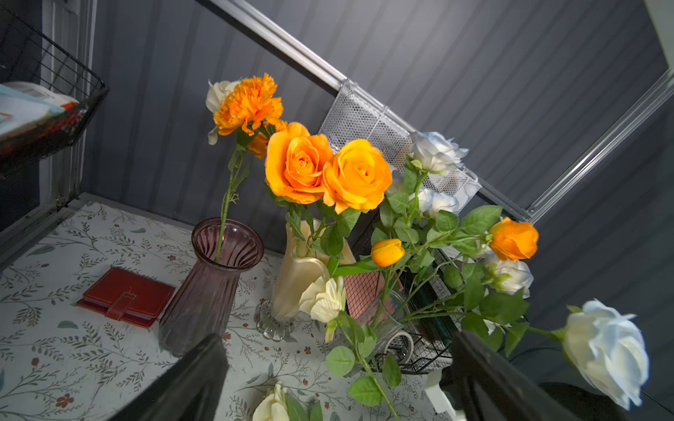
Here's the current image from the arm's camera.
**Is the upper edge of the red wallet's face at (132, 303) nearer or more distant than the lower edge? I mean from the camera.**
more distant

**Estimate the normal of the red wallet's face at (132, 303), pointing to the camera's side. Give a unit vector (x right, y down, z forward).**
x=0.51, y=-0.78, z=-0.35

